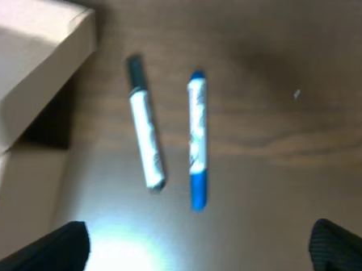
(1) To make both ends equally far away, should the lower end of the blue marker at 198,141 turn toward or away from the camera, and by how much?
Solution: Turn it 2 degrees away from the camera.
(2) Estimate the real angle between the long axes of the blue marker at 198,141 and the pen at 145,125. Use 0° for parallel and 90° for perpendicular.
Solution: 10 degrees.
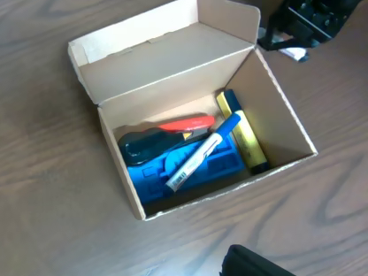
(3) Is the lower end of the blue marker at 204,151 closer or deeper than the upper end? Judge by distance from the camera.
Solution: Closer.
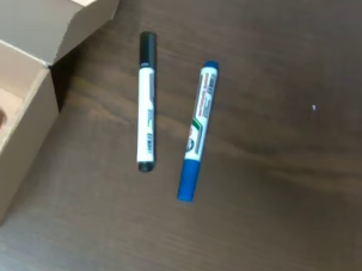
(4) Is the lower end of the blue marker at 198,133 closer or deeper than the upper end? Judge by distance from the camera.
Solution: Closer.
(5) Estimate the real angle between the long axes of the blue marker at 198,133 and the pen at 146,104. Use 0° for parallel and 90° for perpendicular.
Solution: 11 degrees.
